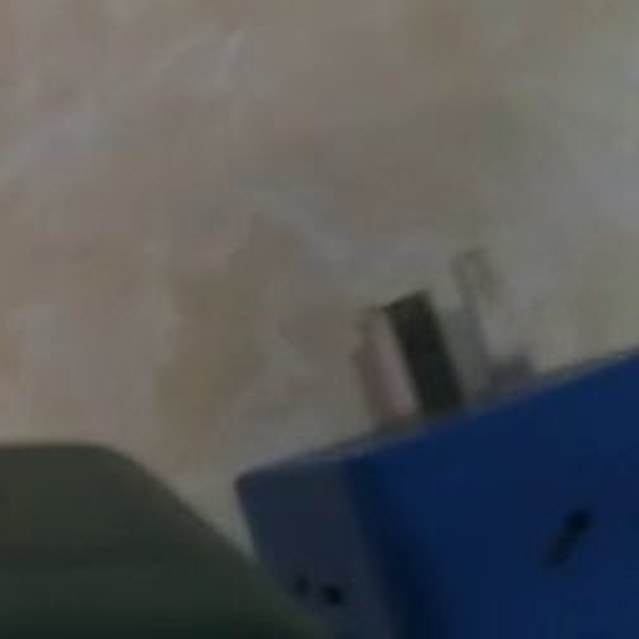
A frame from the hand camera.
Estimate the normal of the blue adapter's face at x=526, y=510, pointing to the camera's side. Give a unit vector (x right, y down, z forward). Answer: [0.25, -0.20, -0.95]
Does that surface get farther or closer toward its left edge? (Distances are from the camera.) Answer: closer
